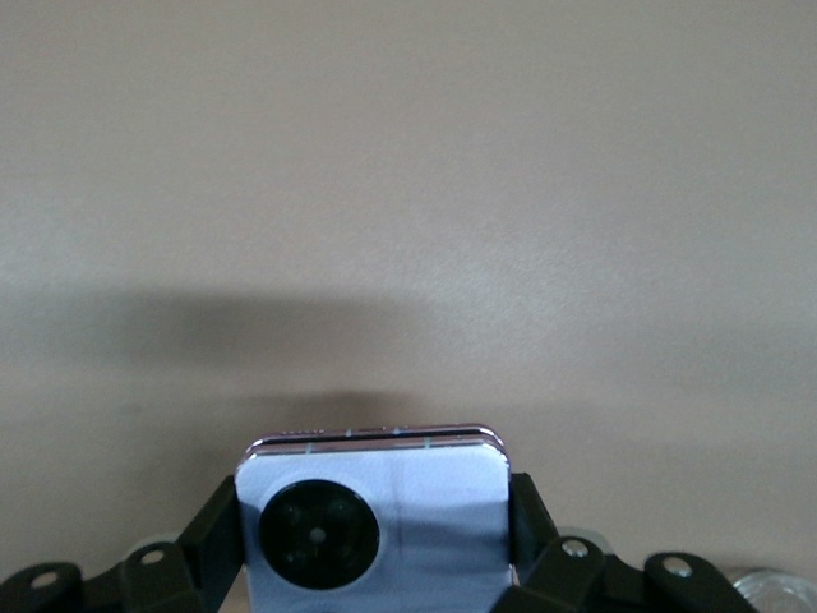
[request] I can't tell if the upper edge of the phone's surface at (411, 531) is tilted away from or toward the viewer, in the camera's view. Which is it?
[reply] toward
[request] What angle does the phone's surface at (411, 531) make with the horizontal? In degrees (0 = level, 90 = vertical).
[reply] 5 degrees
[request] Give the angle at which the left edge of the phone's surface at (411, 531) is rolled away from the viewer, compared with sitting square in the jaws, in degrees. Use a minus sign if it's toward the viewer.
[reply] -4
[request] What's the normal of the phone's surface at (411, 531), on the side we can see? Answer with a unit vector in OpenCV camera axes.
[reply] x=0.06, y=0.08, z=-0.99
